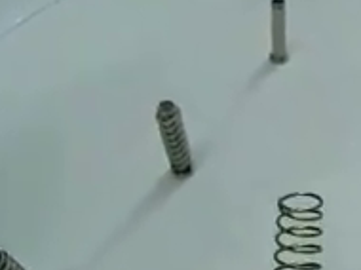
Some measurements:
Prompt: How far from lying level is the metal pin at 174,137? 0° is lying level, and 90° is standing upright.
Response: 89 deg

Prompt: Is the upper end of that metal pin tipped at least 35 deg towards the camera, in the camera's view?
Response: yes

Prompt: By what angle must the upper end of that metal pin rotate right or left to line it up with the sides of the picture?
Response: turn it right by 16 deg

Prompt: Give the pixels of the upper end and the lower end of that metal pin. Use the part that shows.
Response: 164,100 and 185,175

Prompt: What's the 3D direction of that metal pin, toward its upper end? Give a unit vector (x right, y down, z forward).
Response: [-0.18, -0.69, -0.70]

